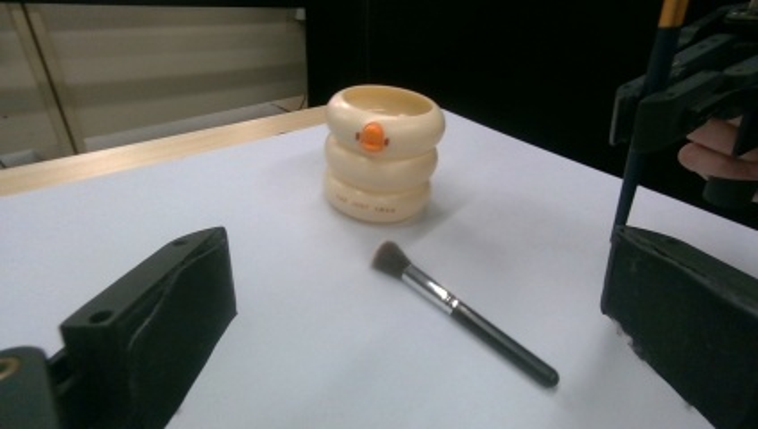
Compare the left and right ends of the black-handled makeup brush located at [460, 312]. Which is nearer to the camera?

The right end

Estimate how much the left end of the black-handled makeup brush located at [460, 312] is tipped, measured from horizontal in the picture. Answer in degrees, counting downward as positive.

-36

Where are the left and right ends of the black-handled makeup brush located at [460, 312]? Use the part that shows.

[377, 250] and [557, 383]

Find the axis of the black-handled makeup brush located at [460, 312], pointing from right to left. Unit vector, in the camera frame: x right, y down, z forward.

[-0.70, -0.47, 0.54]

